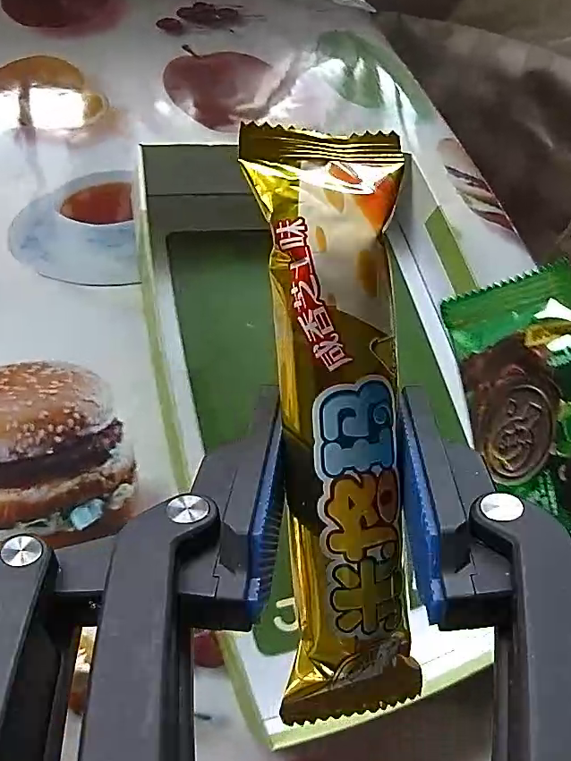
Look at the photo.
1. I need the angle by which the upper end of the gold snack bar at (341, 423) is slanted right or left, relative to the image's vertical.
Left by 4°.
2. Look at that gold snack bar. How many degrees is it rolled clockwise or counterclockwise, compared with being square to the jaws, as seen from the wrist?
Counterclockwise by 4°.
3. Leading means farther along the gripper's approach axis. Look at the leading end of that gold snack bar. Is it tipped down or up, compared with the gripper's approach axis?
Up.
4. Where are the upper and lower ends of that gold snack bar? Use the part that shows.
(322, 119) and (360, 722)
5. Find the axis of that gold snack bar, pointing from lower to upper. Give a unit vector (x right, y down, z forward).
x=-0.06, y=-1.00, z=-0.05
